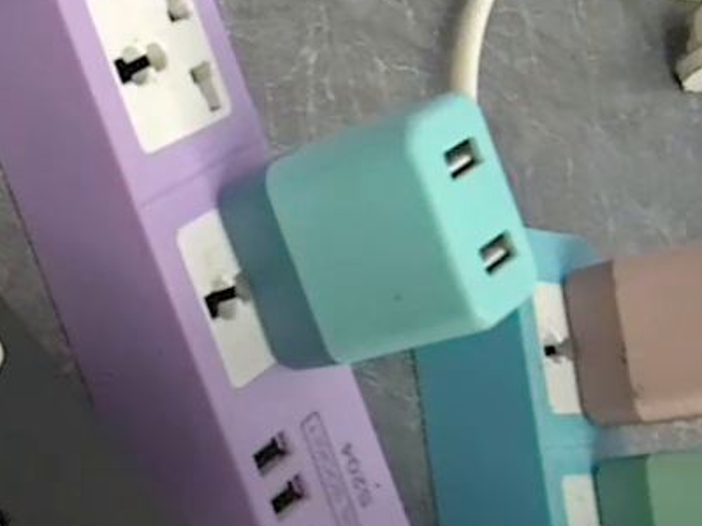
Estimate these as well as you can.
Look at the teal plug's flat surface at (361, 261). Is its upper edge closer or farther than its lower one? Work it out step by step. Normal (right, down, forward): (-0.46, 0.32, -0.83)
Result: Closer
